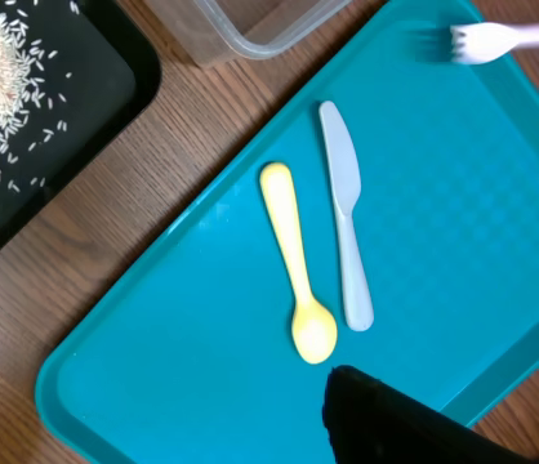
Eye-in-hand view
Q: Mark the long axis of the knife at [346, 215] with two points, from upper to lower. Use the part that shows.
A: [333, 100] and [358, 330]
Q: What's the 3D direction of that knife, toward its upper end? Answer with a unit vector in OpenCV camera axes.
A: x=-0.13, y=-0.96, z=-0.25
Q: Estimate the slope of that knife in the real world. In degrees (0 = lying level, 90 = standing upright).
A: 2 degrees.
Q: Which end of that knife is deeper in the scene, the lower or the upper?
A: Lower.
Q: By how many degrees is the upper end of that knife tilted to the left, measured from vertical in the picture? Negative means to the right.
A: 6
